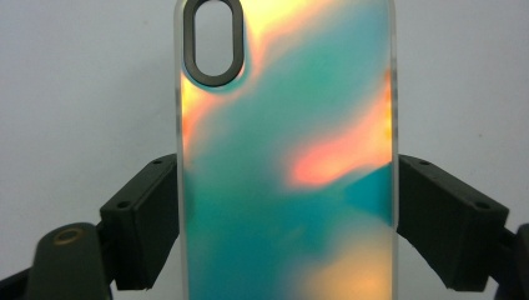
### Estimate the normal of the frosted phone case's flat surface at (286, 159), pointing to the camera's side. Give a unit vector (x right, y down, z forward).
(0.03, 0.08, -1.00)

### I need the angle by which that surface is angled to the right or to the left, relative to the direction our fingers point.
Right by 2°

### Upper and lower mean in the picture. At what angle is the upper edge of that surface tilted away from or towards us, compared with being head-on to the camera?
Towards by 6°

